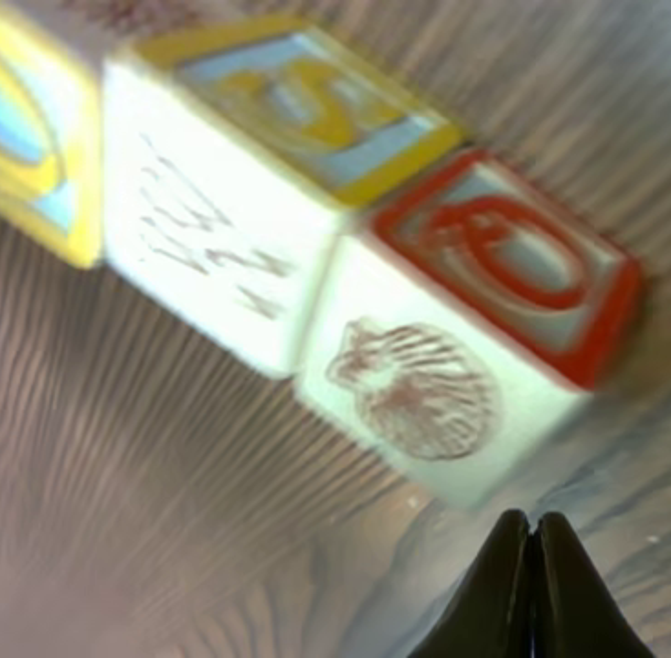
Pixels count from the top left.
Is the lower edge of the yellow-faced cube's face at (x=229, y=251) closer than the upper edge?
No
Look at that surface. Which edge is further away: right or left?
Left
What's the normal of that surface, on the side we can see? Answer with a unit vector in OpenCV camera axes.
[-0.52, 0.54, -0.66]
